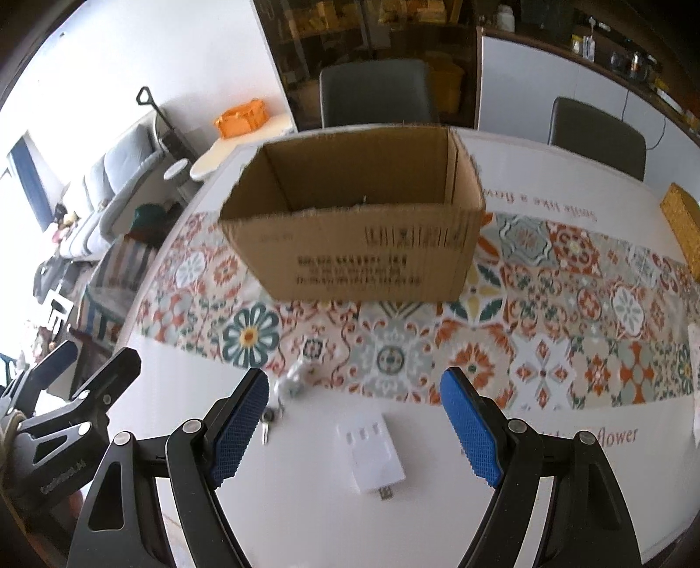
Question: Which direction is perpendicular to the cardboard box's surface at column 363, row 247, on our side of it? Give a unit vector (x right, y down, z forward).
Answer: [-0.12, 0.86, -0.50]

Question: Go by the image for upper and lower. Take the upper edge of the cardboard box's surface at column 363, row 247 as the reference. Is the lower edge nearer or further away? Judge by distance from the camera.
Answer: Further away.

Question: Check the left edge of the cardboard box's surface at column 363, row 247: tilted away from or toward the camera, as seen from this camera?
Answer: Away from the camera.

